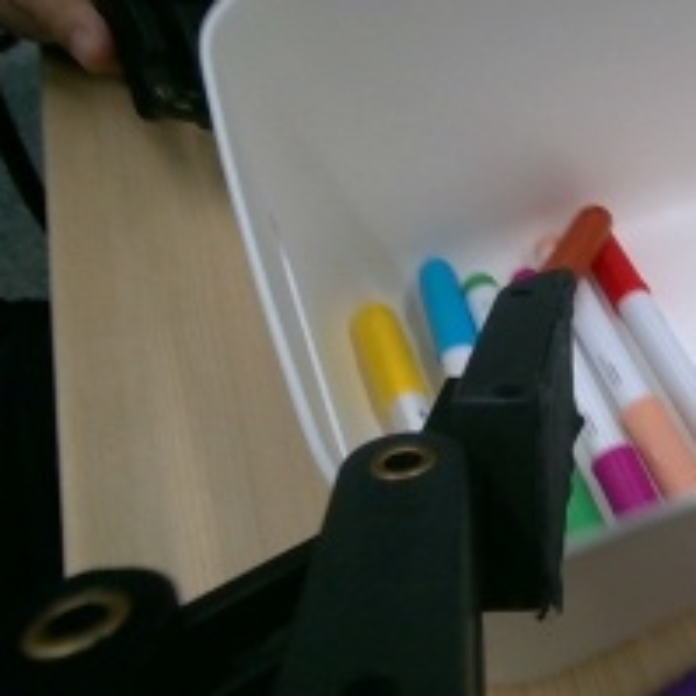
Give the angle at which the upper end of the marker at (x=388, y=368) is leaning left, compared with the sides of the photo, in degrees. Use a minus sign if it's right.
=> 20
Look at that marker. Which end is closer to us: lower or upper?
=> Lower.
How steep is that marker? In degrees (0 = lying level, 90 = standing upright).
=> 3 degrees.
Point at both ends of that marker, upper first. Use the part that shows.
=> (x=365, y=305) and (x=411, y=430)
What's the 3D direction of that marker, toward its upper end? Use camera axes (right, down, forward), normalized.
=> x=-0.27, y=-0.82, z=0.51
